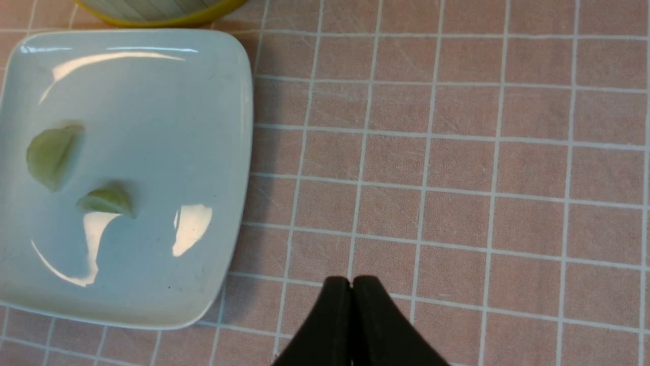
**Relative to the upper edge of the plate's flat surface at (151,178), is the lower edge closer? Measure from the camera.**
yes

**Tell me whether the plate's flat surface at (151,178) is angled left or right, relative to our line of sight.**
left

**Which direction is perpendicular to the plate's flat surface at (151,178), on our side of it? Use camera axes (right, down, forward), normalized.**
(-0.23, -0.18, -0.96)

